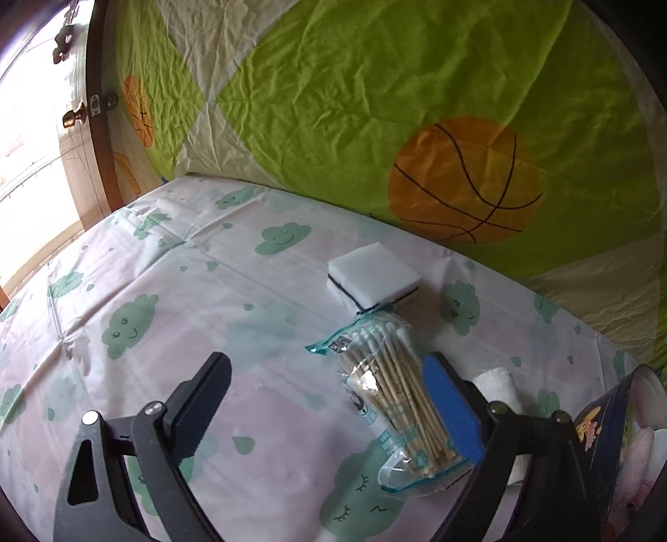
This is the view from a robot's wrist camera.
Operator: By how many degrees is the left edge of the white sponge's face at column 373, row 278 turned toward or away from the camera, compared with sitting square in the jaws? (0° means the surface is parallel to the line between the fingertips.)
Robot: 1 deg toward
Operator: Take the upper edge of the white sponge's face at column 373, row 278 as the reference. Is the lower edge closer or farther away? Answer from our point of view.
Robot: Closer
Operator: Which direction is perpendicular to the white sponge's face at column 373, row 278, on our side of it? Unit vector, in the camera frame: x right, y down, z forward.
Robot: (0.06, -0.72, -0.69)
